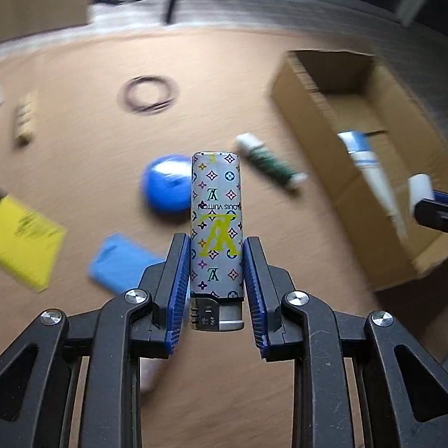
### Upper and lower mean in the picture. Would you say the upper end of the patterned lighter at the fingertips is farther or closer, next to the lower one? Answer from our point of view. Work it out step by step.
Ends: upper 217,152; lower 218,330
Axis, lower to upper (right, down, forward): [-0.01, -0.98, 0.21]
Result: farther

